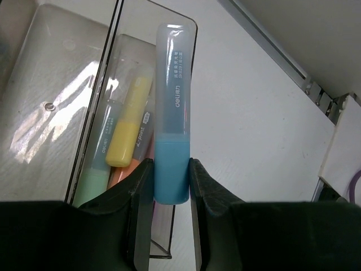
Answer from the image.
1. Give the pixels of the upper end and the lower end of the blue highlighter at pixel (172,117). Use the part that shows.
(174,24) and (171,204)
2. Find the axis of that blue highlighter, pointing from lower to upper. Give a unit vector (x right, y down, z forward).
(0.01, -0.99, 0.11)
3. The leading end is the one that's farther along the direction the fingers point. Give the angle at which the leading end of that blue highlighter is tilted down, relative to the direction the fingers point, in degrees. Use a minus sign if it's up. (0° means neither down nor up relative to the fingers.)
-34
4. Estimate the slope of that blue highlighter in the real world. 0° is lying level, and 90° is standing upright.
7 degrees
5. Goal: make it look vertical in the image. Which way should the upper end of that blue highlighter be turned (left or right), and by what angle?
turn it 1 degree left
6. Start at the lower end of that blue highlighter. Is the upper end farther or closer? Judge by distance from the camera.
farther
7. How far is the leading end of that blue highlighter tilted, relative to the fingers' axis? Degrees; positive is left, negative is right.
-1
